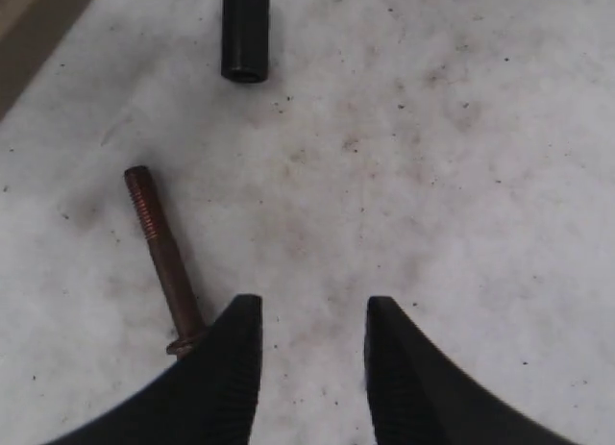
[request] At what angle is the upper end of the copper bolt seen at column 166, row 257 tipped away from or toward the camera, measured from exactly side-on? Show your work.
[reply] Ends: upper column 134, row 166; lower column 198, row 349
Axis, lower to upper (right, down, forward): [-0.34, -0.94, -0.05]
Result: 1 degree toward.
